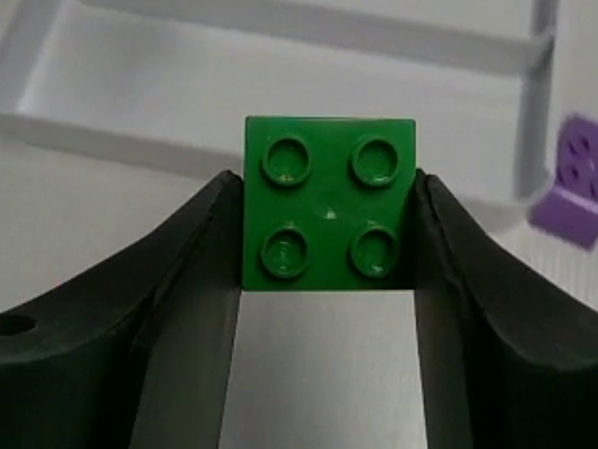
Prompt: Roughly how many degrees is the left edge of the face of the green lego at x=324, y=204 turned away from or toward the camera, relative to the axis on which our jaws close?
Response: Toward the camera by 4 degrees.

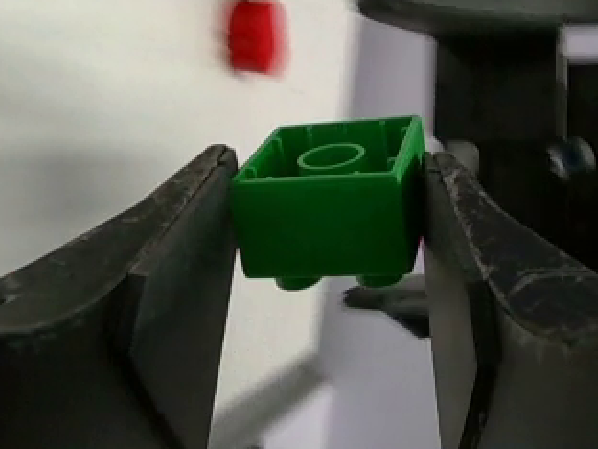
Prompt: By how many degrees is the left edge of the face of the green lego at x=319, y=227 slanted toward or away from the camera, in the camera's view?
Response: Away from the camera by 10 degrees.

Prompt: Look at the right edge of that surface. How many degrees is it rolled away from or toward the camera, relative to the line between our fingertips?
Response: Toward the camera by 5 degrees.

